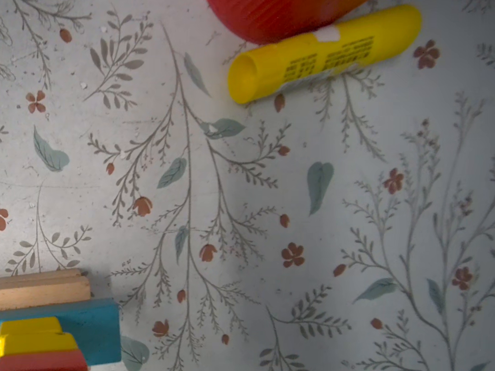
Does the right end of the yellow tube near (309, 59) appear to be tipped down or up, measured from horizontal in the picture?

Up

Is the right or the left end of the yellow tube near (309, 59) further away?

Right

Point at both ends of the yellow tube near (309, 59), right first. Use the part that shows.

(421, 23) and (228, 85)

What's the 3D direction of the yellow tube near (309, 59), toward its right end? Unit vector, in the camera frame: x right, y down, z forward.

[0.79, -0.22, 0.57]

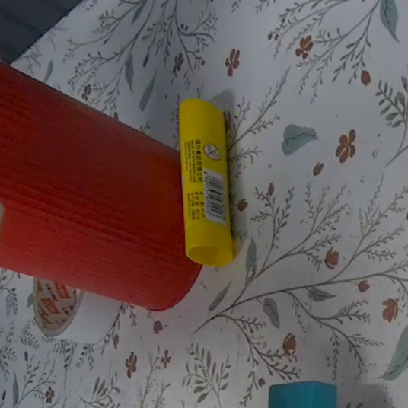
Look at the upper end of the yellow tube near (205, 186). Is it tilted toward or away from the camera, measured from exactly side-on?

Away

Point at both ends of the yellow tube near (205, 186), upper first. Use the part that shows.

(201, 99) and (209, 266)

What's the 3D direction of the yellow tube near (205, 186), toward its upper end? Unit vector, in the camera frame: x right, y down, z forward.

[0.05, -0.85, 0.52]

